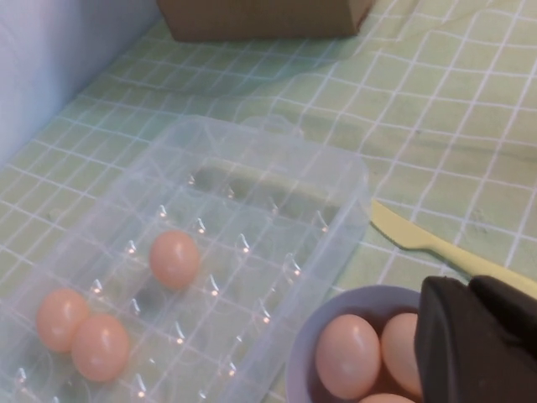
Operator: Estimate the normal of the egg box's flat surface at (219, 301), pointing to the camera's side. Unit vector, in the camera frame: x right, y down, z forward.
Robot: x=-0.29, y=-0.63, z=-0.72
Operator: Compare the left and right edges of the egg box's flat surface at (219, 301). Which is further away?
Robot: The left edge.
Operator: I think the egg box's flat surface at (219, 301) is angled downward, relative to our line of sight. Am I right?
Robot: No.
